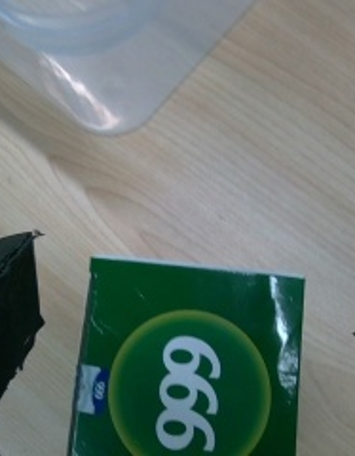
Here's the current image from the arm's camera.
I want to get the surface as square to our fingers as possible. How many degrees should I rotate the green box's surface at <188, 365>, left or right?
Turn it 3 degrees right
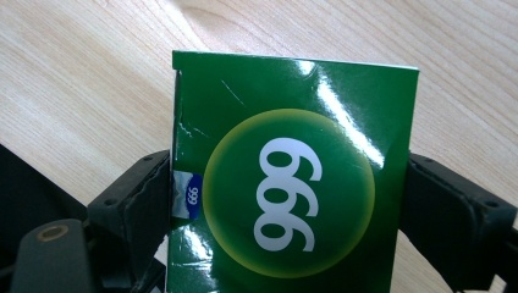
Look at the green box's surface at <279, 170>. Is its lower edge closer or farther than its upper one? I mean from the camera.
Farther
